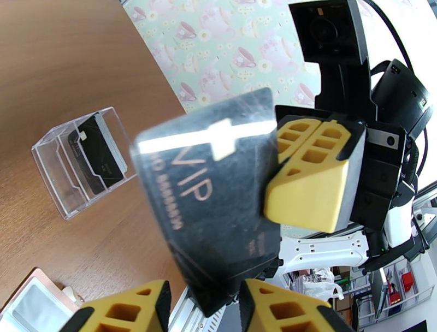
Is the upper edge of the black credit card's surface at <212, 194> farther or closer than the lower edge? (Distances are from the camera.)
closer
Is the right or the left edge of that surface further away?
right
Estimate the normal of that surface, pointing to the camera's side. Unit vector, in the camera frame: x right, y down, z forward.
x=0.63, y=0.22, z=-0.74
